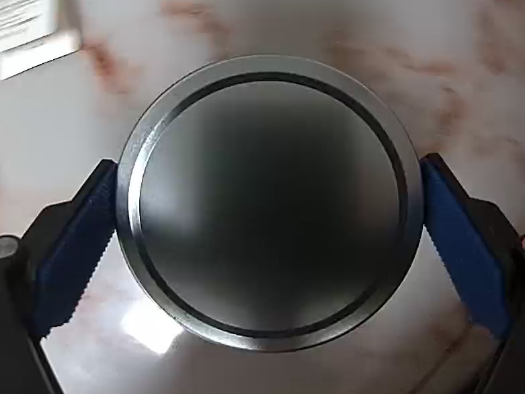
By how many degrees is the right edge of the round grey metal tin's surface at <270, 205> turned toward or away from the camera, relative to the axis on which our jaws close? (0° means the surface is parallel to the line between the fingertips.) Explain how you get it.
Normal (right, down, forward): [0.00, 0.14, -0.99]
Line between the fingertips: [1.00, 0.00, 0.01]
Result: 1 degree toward the camera
